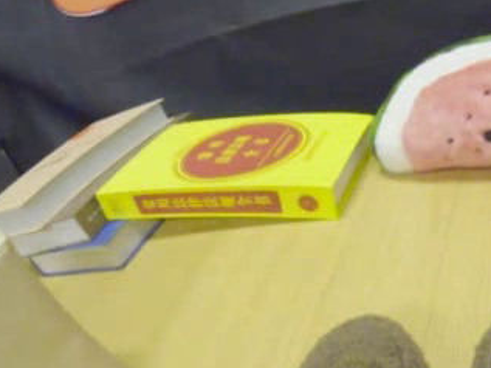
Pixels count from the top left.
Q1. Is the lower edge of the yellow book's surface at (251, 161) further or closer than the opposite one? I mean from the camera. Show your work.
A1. Normal (right, down, forward): (-0.23, -0.83, -0.51)
Result: closer

